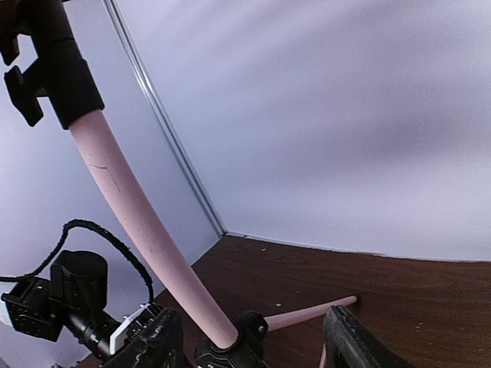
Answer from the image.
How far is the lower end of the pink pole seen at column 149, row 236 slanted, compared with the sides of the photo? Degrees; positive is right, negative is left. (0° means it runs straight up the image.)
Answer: 33
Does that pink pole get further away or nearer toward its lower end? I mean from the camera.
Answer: Further away
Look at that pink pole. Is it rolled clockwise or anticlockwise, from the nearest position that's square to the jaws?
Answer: Anticlockwise
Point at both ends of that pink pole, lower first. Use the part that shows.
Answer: column 232, row 344 and column 82, row 116
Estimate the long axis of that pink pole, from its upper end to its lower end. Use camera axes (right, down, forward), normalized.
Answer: x=0.39, y=0.86, z=0.34
